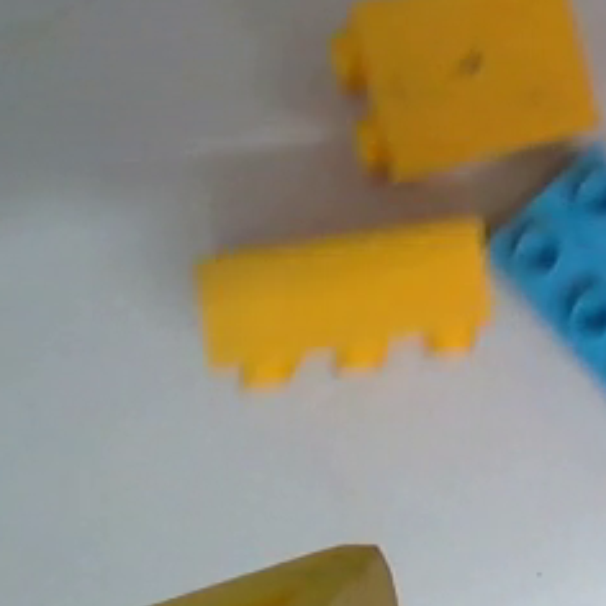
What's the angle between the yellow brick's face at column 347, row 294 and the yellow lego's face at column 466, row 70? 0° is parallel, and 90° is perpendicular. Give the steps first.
Normal (right, down, forward): (-0.06, 0.11, -0.99)
Other normal: (-0.06, 0.09, -0.99)
Result: 1 degree

